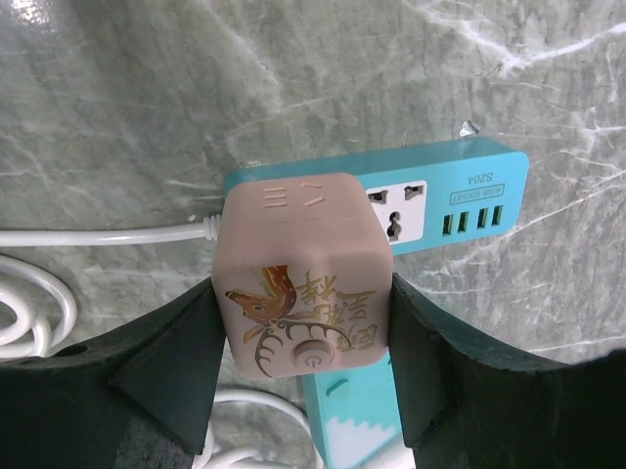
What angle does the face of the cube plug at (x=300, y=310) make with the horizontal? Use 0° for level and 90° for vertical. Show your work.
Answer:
Normal (right, down, forward): (0.10, 0.50, -0.86)
Up: (0.26, 0.46, -0.85)
Result: 10°
